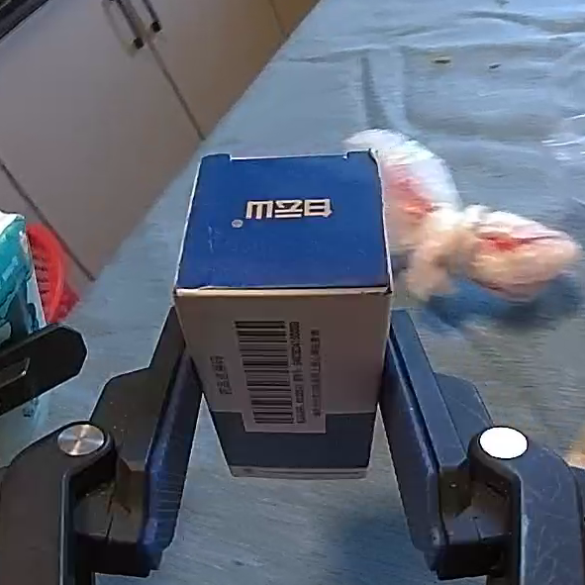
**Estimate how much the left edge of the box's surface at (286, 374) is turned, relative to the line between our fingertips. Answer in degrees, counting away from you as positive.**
2

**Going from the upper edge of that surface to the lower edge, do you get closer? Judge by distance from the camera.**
No

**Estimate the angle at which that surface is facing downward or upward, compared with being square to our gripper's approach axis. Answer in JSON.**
{"direction": "down", "degrees": 24}

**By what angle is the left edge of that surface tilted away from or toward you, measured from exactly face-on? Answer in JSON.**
{"direction": "away", "degrees": 3}

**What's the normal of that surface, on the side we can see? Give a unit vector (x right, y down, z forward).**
(-0.02, 0.77, -0.64)

